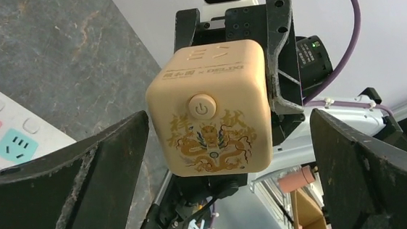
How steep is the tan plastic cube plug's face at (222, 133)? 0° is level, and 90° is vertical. 89 degrees
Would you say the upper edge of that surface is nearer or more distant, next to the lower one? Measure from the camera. nearer
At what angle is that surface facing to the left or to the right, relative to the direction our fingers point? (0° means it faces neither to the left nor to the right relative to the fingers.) to the left by 3 degrees
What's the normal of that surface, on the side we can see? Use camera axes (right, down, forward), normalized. (-0.14, 0.51, -0.85)
